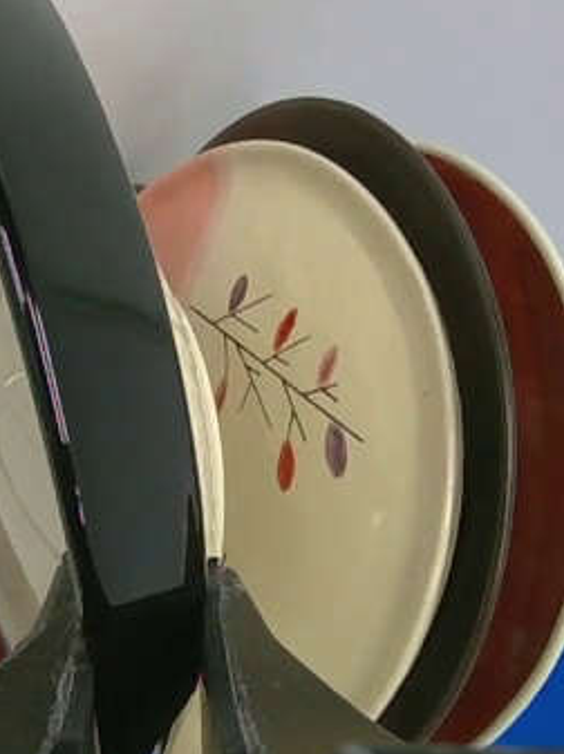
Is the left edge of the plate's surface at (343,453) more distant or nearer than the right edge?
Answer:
More distant
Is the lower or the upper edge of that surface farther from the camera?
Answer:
Upper
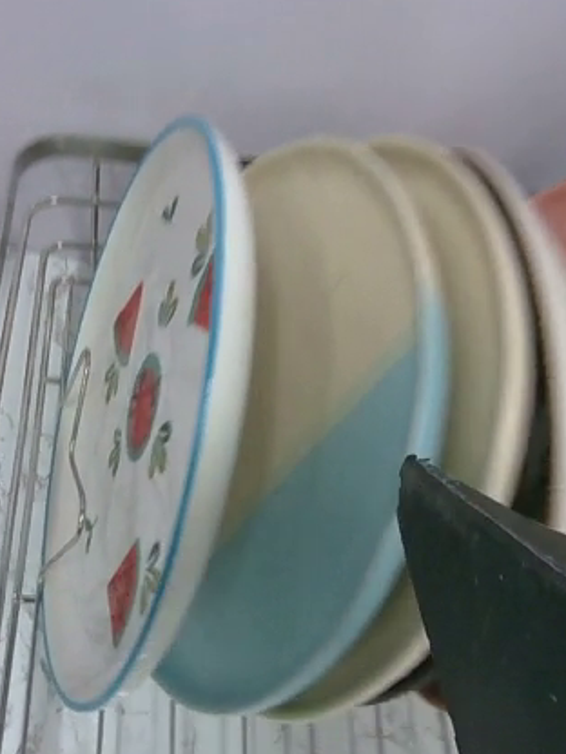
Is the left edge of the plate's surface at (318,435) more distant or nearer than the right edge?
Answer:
More distant
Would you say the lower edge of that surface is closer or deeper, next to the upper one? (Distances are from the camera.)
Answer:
Closer
